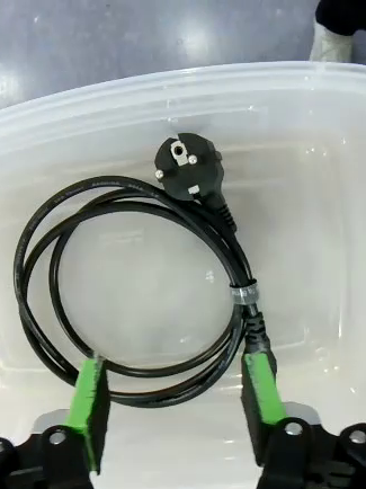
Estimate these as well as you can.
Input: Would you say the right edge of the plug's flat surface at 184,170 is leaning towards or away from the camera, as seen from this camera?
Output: towards the camera
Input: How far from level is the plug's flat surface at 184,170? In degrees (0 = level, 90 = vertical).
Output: 15 degrees
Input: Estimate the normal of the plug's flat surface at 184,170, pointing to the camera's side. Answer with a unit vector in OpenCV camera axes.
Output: (-0.27, 0.30, -0.92)
